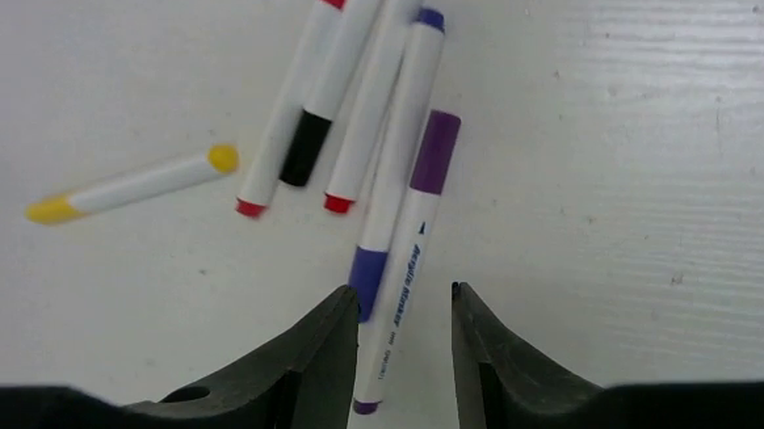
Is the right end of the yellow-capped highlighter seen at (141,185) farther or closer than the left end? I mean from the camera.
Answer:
Closer.
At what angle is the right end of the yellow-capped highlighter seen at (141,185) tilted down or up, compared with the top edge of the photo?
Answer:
Up by 17°.
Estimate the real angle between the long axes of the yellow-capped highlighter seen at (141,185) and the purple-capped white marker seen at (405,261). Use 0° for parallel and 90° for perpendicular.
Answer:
60°.
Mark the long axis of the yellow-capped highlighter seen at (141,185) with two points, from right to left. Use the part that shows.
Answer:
(238,156) and (28,218)
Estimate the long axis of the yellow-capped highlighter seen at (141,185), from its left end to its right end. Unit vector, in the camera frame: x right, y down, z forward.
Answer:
x=0.90, y=-0.20, z=-0.38
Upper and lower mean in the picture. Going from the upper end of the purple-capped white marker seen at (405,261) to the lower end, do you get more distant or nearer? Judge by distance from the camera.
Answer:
More distant.
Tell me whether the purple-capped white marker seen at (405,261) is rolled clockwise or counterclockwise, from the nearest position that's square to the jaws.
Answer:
Clockwise.
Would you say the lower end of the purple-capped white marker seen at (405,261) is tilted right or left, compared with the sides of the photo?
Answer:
Left.
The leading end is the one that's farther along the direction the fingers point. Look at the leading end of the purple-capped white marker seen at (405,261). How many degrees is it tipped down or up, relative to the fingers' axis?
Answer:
Up by 53°.
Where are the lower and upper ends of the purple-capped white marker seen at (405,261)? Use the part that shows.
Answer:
(361,414) and (447,113)
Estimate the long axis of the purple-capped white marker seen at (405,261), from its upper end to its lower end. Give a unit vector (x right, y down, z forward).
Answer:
x=-0.26, y=0.94, z=0.21
